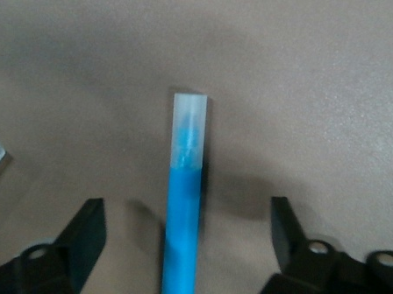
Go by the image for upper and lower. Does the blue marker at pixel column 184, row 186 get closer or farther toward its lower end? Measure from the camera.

Farther

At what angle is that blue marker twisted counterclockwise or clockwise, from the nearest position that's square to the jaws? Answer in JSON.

{"direction": "clockwise", "degrees": 5}

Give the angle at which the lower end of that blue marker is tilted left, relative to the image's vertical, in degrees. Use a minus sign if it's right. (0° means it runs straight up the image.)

4

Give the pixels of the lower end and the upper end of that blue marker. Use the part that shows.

column 177, row 293 and column 191, row 94

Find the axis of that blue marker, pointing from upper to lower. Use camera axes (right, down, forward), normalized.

x=-0.07, y=0.99, z=0.13

